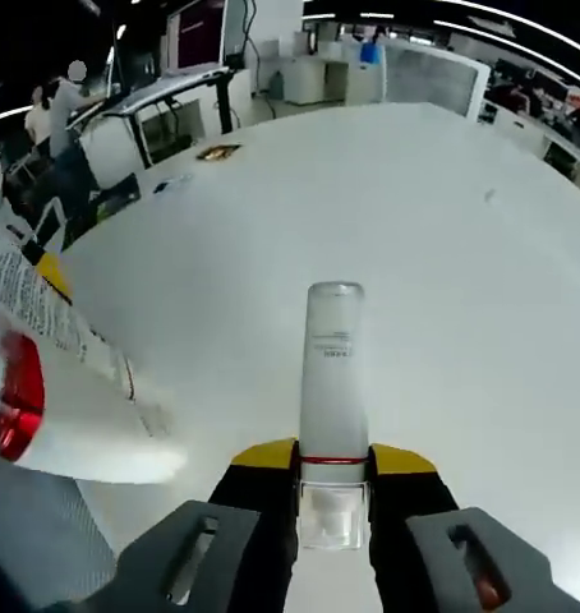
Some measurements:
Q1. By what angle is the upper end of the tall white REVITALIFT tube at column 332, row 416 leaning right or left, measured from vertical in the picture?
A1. 0°

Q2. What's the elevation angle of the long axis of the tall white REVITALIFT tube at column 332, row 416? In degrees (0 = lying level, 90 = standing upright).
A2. 5°

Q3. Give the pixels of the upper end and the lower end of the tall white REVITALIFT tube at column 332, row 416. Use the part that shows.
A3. column 332, row 282 and column 333, row 548

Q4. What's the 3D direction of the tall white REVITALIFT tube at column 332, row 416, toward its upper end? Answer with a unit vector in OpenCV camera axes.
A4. [0.07, -0.88, 0.48]

